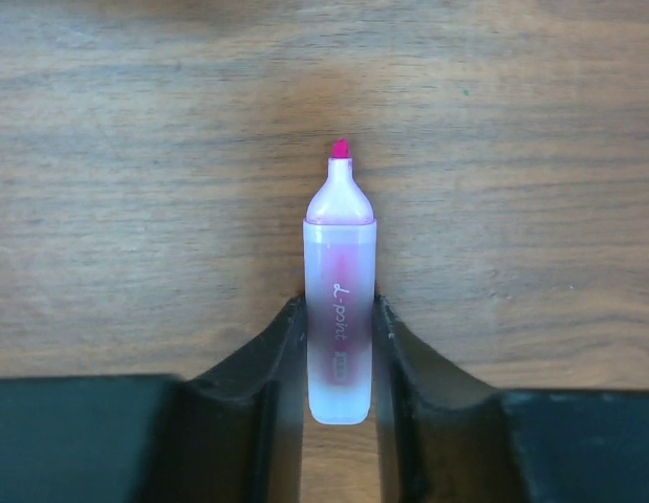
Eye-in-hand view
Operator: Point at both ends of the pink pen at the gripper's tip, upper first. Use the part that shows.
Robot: 341,139 and 337,424
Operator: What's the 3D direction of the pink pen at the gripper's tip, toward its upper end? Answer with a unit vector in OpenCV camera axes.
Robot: (0.00, -0.95, -0.30)
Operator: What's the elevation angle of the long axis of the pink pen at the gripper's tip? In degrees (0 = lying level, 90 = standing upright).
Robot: 1°.
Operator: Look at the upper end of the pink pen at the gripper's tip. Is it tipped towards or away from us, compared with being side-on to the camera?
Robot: Towards.
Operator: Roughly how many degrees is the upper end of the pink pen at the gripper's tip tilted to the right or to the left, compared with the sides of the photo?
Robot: 1° right.
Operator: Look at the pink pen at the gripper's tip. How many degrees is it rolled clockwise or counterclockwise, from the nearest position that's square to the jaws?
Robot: 1° CW.
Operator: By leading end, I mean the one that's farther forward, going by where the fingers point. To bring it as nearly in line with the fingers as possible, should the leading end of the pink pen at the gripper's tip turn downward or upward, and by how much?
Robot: Turn it 58° down.
